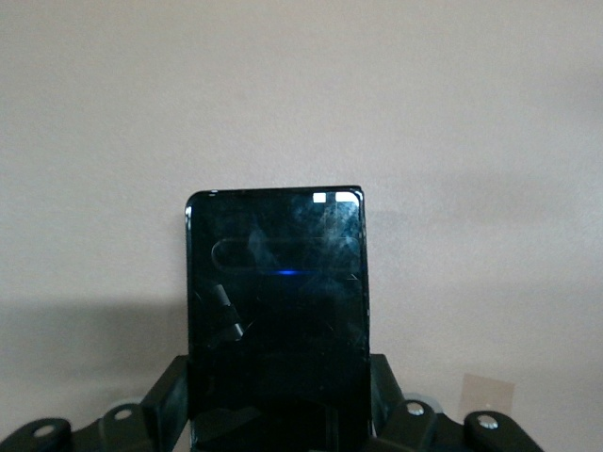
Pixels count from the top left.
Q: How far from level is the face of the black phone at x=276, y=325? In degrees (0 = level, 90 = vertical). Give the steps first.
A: Normal (right, down, forward): (0.02, -0.06, -1.00)
Up: (0.15, -0.11, -0.98)
Result: 8 deg
